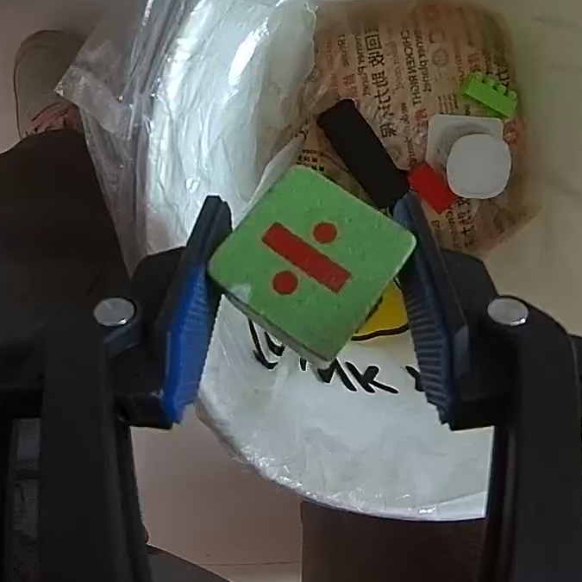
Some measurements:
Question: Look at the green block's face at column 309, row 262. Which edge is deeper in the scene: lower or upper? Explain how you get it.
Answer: Normal (right, down, forward): (-0.01, -0.17, -0.99)
Result: upper

